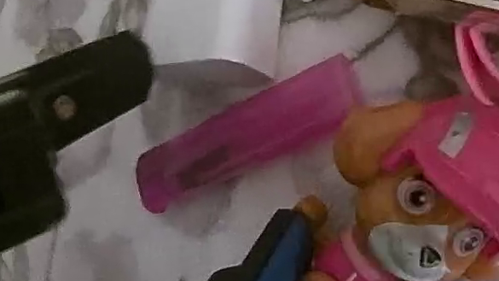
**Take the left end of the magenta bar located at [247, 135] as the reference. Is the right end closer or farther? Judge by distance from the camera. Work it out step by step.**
Ends: right [360, 79]; left [136, 192]
Axis, left to right (right, down, forward): [0.80, -0.39, -0.46]
Result: Closer.

